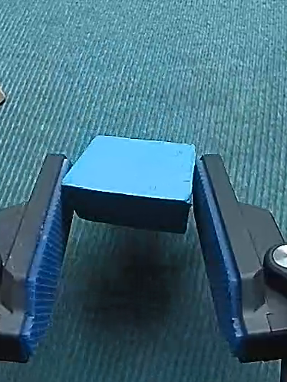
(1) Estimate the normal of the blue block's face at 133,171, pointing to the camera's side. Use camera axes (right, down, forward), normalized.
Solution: x=0.05, y=-0.85, z=-0.52
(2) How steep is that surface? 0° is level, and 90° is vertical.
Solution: 37°
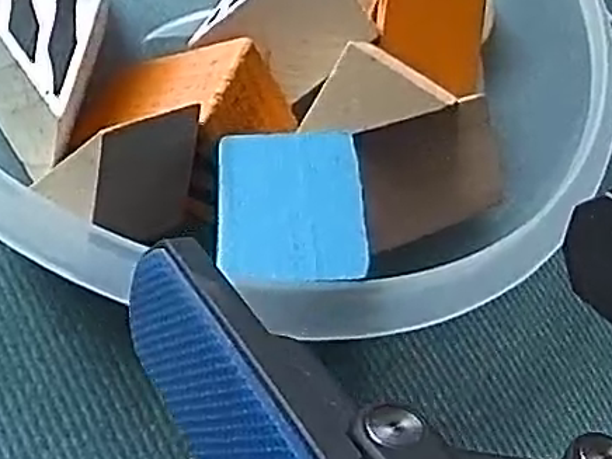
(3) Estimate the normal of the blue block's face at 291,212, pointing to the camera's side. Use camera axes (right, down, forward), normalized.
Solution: x=0.14, y=-0.66, z=-0.74
